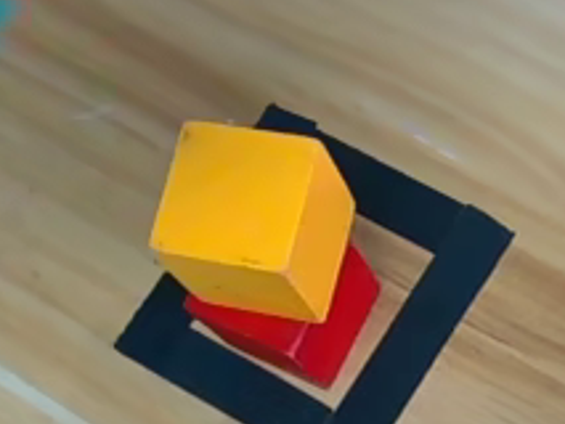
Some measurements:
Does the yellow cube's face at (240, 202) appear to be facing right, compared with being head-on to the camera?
no
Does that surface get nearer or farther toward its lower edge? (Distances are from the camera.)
nearer
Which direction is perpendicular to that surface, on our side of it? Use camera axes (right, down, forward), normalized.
[-0.30, -0.42, -0.86]
